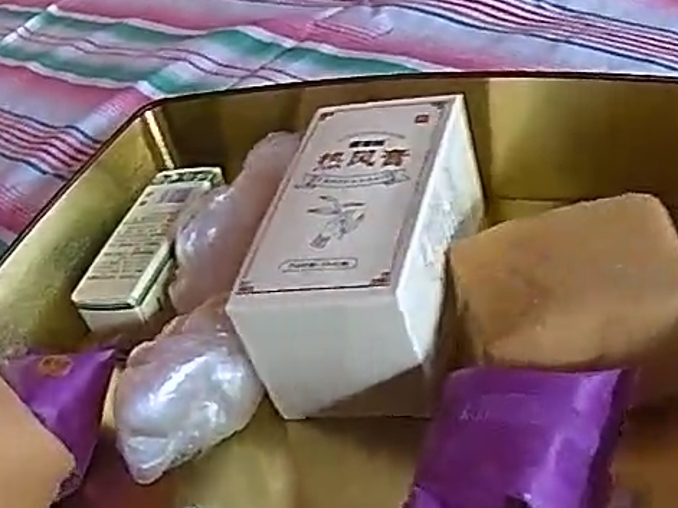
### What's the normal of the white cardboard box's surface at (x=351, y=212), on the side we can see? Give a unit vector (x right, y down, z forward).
(-0.28, -0.74, -0.62)

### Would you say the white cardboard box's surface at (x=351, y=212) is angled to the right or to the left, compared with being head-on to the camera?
left

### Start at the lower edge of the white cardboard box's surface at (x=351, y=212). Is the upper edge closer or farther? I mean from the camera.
farther

